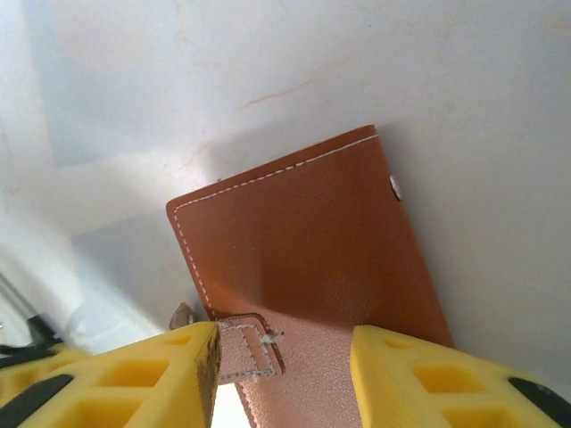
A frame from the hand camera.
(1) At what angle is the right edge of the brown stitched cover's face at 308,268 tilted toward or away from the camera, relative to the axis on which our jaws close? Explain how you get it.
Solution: Normal (right, down, forward): (-0.38, 0.24, -0.89)
Line between the fingertips: (1.00, 0.01, 0.00)
Result: Toward by 22°
